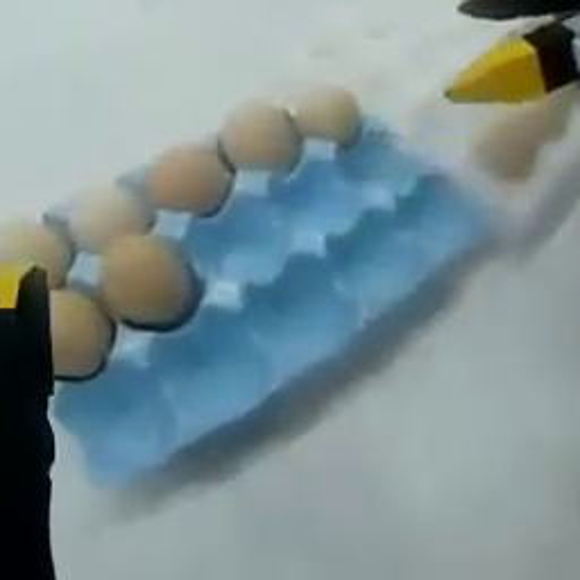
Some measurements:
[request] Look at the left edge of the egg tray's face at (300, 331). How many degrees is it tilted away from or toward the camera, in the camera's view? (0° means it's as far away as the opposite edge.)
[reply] 1° toward the camera
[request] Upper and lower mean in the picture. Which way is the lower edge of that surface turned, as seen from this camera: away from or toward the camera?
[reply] toward the camera
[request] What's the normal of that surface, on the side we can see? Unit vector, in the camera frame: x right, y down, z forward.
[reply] x=0.01, y=-0.46, z=-0.89
